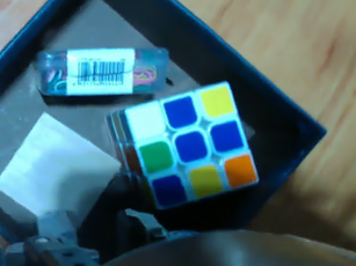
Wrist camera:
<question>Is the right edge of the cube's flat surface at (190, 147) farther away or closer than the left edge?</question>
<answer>Farther away.</answer>
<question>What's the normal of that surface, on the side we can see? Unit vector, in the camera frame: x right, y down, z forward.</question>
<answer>x=0.29, y=-0.03, z=-0.96</answer>
